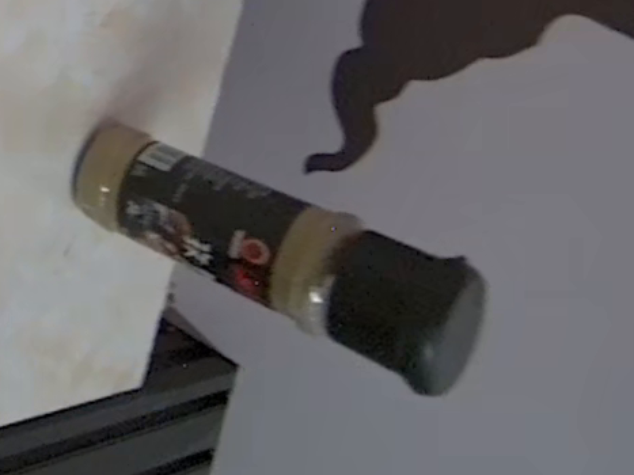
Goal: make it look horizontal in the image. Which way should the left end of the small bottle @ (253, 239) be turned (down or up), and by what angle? turn it 27° down
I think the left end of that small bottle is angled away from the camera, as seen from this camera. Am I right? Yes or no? yes
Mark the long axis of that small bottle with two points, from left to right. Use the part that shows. (81, 152) and (472, 350)
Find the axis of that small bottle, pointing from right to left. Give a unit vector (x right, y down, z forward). (-0.88, -0.39, 0.28)
